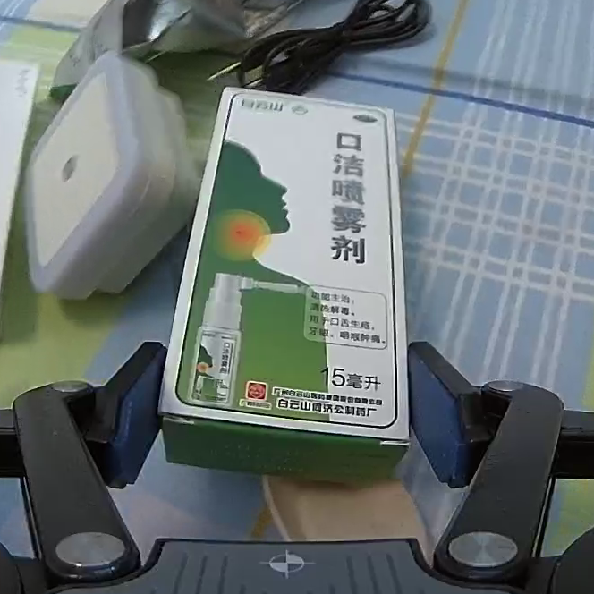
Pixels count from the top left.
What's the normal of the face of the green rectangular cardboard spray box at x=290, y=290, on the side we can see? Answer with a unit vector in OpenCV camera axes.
[0.04, -0.52, -0.85]
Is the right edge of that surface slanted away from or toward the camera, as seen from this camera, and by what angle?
away from the camera by 2°
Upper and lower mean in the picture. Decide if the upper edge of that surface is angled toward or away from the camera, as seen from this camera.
away from the camera
